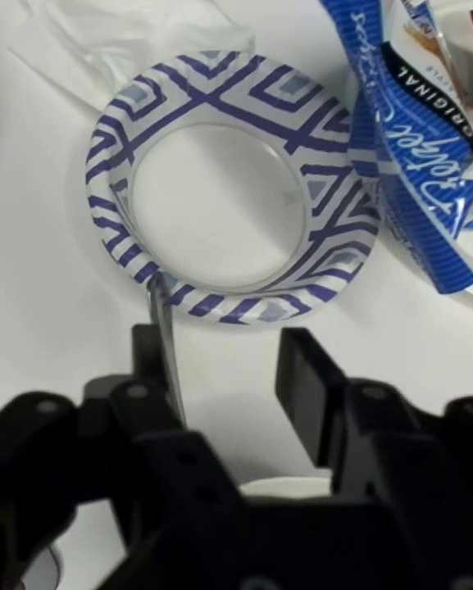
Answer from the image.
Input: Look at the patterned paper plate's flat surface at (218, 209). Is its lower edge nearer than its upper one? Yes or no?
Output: Yes
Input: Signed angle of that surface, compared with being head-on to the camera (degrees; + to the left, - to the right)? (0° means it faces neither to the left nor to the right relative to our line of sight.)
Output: -17
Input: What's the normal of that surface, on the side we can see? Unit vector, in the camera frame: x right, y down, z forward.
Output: (0.29, -0.30, -0.91)
